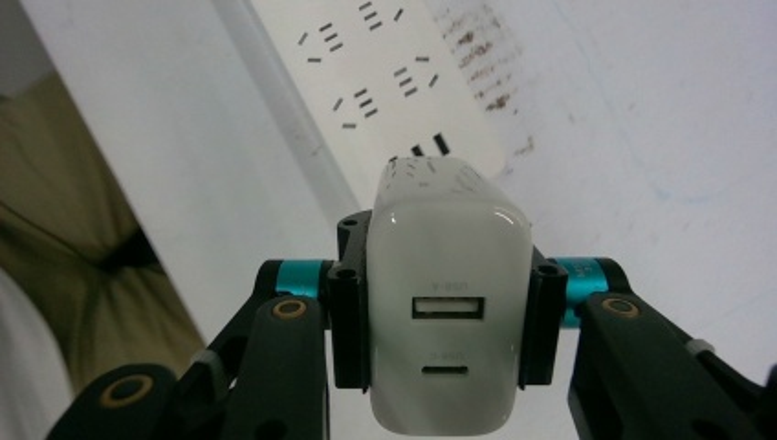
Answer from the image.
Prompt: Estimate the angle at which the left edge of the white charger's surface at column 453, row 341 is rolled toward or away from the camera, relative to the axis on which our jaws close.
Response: away by 1°

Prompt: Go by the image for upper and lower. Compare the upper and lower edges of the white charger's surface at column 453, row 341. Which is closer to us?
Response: upper

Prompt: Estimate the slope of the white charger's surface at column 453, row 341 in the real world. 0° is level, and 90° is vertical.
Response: 15°

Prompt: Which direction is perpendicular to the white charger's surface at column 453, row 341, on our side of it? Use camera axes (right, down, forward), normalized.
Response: [0.00, 0.30, -0.95]

